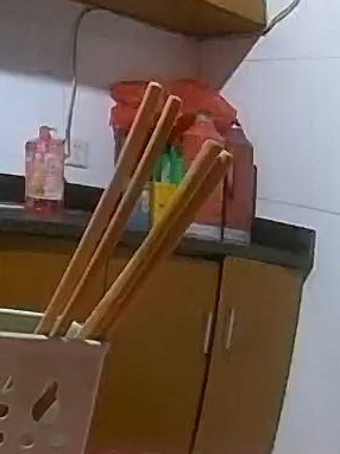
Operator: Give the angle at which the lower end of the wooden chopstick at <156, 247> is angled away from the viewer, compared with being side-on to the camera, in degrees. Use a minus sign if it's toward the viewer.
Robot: 5
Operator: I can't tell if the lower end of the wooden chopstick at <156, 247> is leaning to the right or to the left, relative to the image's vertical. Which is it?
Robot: Left
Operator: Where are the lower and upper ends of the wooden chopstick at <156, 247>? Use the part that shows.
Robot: <83, 344> and <224, 147>
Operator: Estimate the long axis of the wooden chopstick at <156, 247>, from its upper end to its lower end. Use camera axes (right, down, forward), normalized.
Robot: x=-0.62, y=0.79, z=0.05
